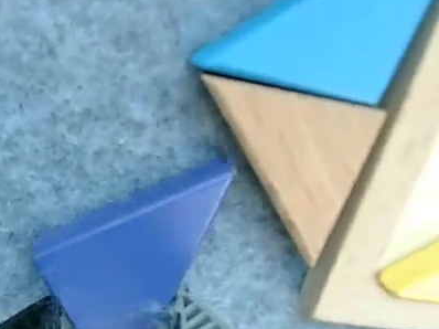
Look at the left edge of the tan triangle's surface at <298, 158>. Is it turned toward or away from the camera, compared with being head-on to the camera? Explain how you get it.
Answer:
Normal (right, down, forward): [0.21, 0.33, -0.92]
Result: Toward the camera.
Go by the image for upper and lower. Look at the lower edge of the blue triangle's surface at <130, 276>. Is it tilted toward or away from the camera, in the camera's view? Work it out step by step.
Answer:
Normal (right, down, forward): [0.25, 0.37, -0.89]
Result: Away from the camera.
